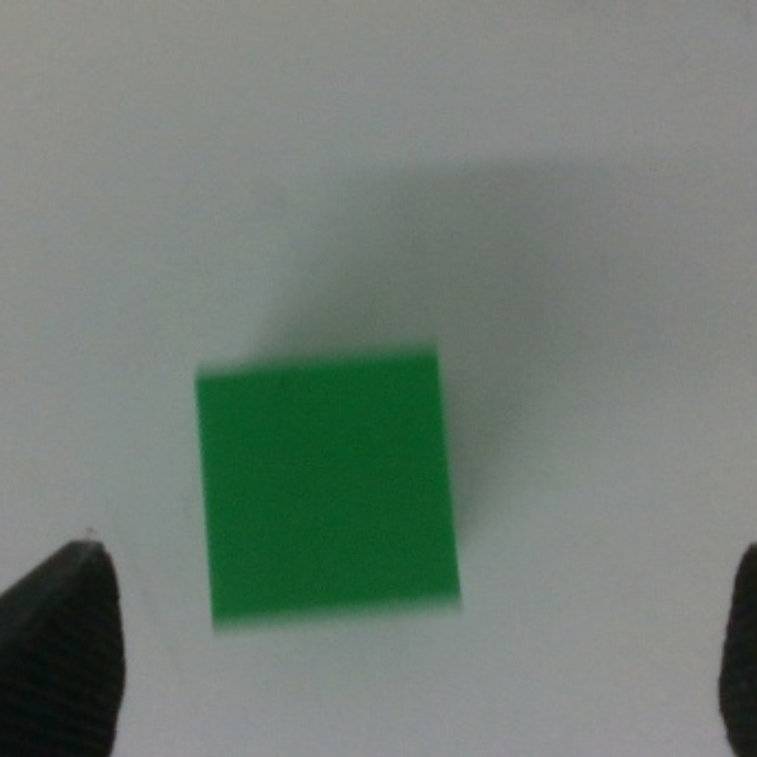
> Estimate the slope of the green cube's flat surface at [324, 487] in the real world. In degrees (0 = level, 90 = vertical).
3°
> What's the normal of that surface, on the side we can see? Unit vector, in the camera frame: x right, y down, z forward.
[0.04, -0.12, -0.99]
